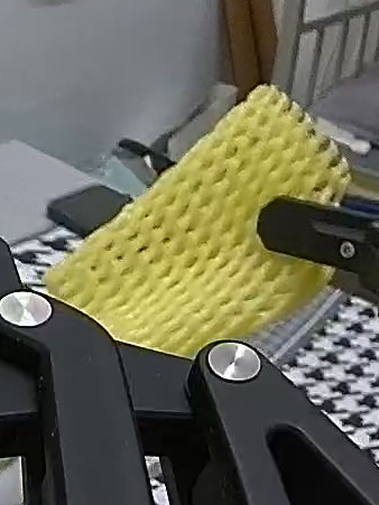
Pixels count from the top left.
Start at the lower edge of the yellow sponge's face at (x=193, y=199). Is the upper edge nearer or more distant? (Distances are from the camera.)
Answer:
More distant.
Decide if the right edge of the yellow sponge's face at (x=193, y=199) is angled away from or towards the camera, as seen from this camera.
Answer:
Towards.
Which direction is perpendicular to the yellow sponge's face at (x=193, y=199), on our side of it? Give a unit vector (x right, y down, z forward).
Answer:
[-0.21, -0.34, -0.92]
